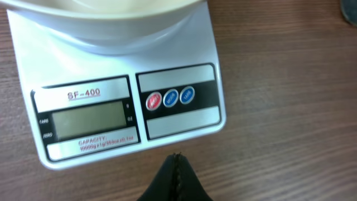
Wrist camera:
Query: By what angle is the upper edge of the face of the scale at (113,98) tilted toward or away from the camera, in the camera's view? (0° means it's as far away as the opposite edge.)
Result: 2° toward
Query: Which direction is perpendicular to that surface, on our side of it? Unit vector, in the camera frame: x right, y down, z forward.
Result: [0.25, 0.04, -0.97]
